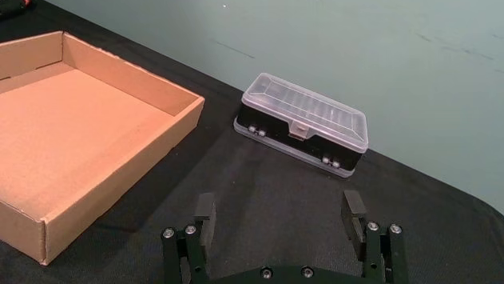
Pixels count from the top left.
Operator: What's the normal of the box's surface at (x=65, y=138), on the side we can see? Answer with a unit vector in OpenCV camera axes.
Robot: x=0.31, y=-0.76, z=-0.56
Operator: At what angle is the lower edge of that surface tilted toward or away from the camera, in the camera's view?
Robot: toward by 50 degrees
